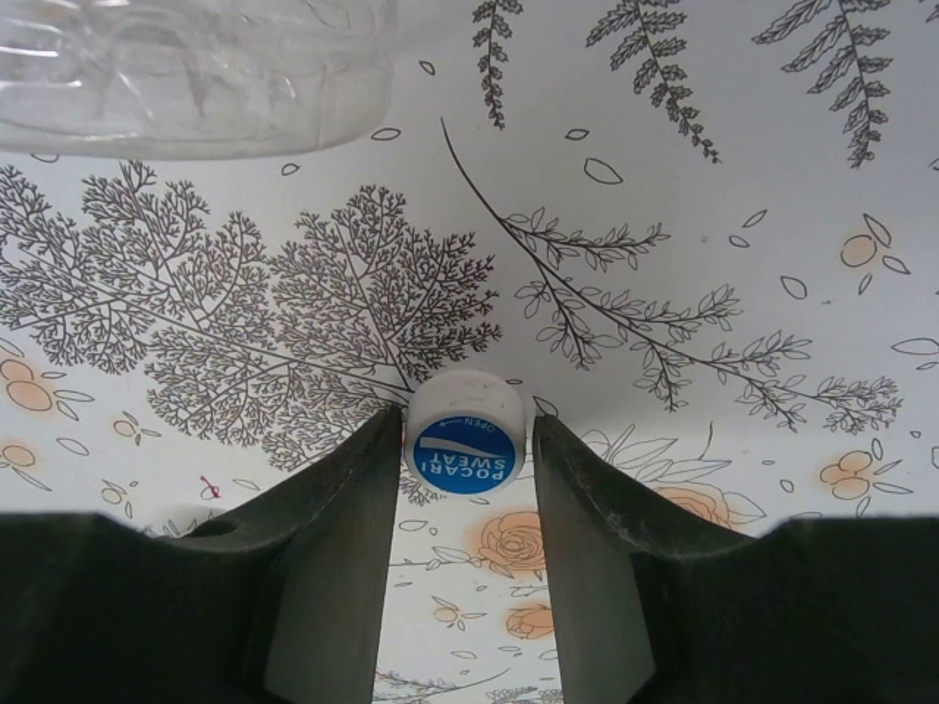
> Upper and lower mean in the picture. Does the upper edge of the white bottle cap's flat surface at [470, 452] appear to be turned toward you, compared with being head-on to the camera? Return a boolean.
true
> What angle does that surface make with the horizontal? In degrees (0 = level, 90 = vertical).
5°
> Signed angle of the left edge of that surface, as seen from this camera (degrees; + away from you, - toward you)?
1
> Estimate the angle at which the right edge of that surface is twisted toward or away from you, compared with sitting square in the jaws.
0°
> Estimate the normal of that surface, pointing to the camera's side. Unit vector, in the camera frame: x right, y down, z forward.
x=-0.01, y=0.45, z=-0.89
